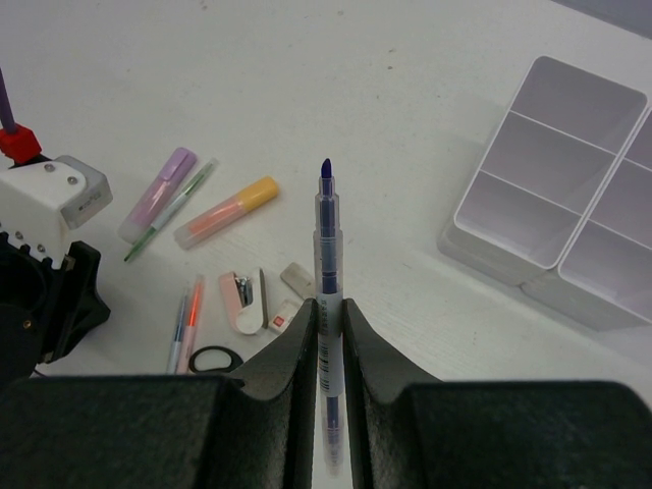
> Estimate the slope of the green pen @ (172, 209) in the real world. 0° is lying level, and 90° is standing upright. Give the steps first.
Ends: lower (125, 261); upper (216, 160)
Axis, upper to lower (right, down, forward): [-0.58, 0.77, -0.27]
Up: [-0.02, -0.33, -0.94]
Result: 1 degree
